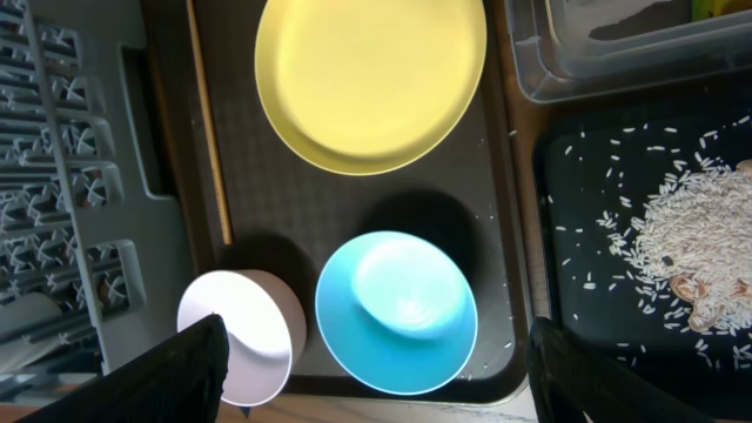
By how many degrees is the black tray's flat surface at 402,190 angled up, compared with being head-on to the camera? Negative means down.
-3

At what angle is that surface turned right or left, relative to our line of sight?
15 degrees left

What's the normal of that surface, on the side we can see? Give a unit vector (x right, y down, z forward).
x=-0.33, y=0.11, z=-0.94

